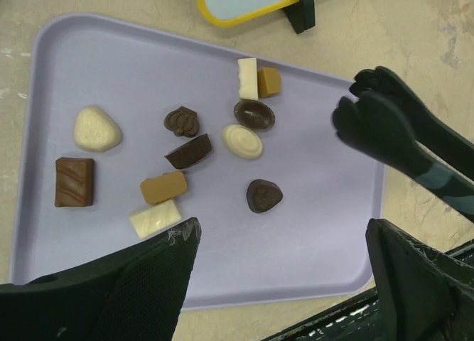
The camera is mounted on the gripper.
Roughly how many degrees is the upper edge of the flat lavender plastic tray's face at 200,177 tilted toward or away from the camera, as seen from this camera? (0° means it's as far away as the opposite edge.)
2° toward.

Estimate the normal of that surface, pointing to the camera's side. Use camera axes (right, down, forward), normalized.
[0.23, 0.02, -0.97]

